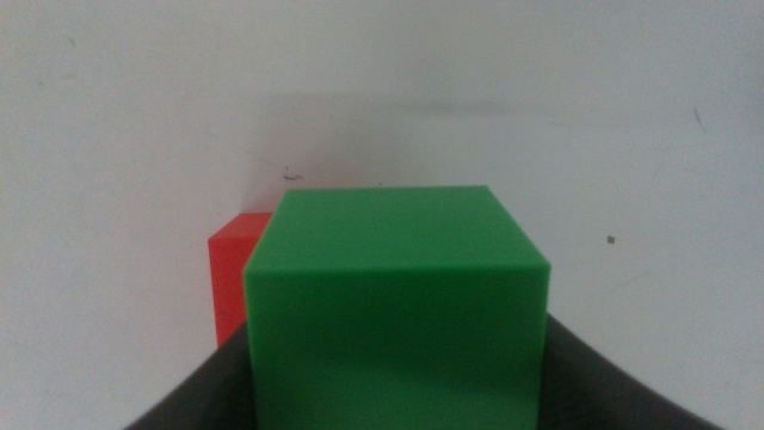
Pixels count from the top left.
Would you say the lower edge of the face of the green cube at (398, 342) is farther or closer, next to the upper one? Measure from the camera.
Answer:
farther
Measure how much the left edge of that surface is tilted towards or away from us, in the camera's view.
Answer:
towards us by 4°
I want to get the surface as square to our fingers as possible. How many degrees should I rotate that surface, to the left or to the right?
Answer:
turn it to the left by 2°
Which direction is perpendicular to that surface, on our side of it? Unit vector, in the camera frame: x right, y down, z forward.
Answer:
[0.04, 0.27, -0.96]
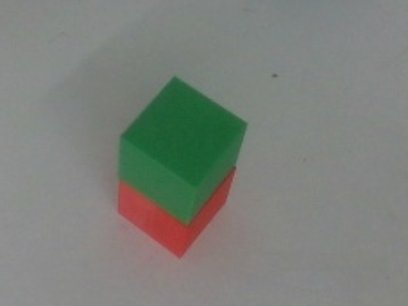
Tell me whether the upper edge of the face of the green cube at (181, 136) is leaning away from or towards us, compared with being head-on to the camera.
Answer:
away from us
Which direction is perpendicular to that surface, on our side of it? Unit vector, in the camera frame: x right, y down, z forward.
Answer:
[0.07, -0.37, -0.92]
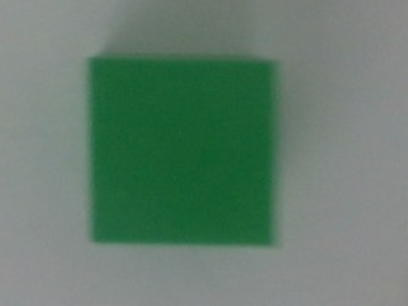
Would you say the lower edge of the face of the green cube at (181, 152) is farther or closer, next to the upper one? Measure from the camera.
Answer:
farther
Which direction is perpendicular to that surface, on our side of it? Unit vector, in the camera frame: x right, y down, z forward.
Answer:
[0.02, 0.16, -0.99]
